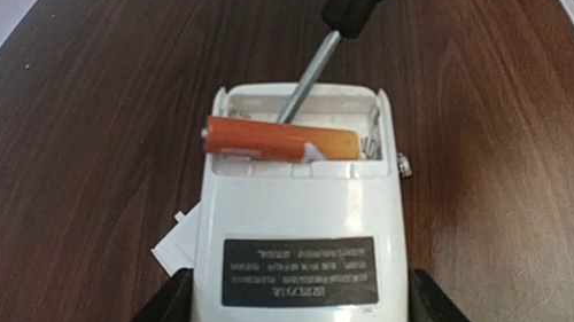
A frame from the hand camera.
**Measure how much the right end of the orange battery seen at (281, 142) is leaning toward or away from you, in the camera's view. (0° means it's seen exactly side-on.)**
2 deg away.

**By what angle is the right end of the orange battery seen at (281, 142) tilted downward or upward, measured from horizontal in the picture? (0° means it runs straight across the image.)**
5 deg down.

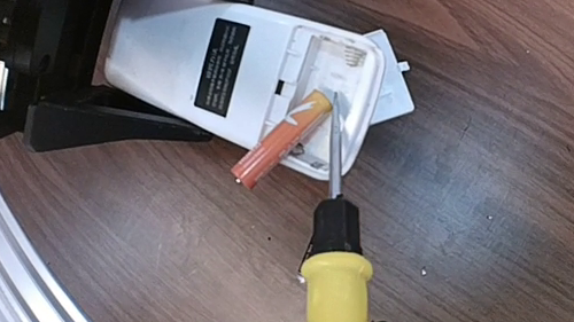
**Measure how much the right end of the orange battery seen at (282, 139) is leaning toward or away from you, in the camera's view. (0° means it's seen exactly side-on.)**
8 deg away.

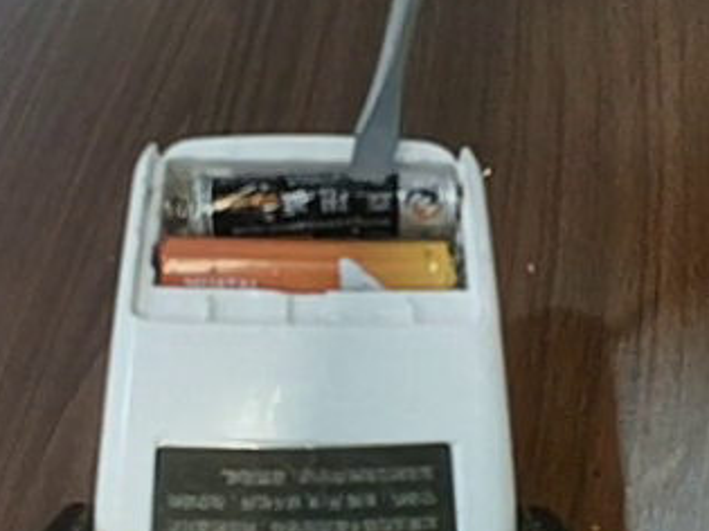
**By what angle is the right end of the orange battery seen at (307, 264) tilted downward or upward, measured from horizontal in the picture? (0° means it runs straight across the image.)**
2 deg down.

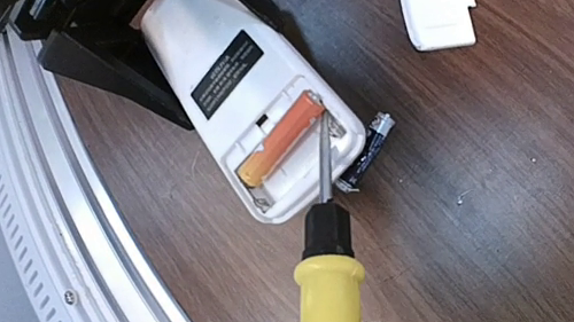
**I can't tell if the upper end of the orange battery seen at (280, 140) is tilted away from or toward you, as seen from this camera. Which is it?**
Toward.

